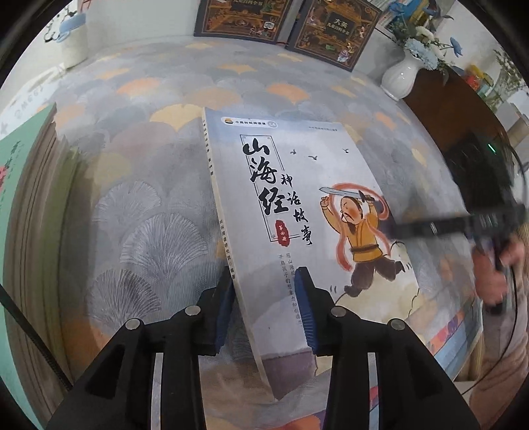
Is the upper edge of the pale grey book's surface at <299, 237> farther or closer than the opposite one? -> Farther
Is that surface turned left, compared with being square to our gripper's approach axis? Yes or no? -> No
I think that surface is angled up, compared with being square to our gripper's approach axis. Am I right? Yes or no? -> Yes
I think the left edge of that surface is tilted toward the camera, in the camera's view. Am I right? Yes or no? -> Yes
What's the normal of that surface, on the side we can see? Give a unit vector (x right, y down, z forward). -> x=0.27, y=-0.43, z=-0.86
